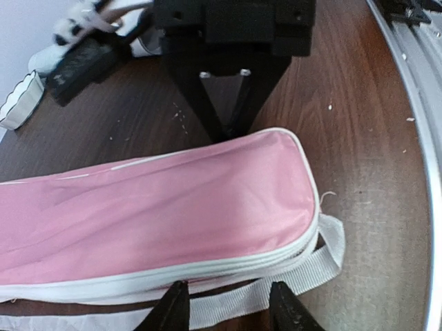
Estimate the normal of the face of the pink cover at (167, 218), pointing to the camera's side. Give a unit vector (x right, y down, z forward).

(-0.27, -0.50, -0.83)

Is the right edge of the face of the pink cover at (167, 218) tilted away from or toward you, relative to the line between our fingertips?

Toward me.

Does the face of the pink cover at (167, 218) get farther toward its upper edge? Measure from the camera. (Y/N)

Y

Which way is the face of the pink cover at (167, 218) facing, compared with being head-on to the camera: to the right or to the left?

To the left.

